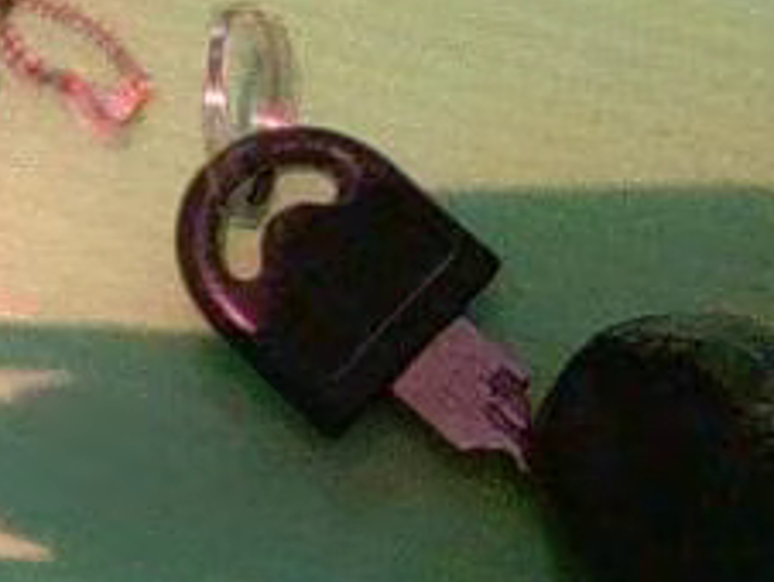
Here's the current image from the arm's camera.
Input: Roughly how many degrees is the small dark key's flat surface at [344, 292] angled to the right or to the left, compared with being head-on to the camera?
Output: right by 7°
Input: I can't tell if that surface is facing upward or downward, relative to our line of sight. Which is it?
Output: up
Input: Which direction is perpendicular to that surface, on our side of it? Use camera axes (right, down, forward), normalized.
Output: x=0.15, y=-0.33, z=-0.93
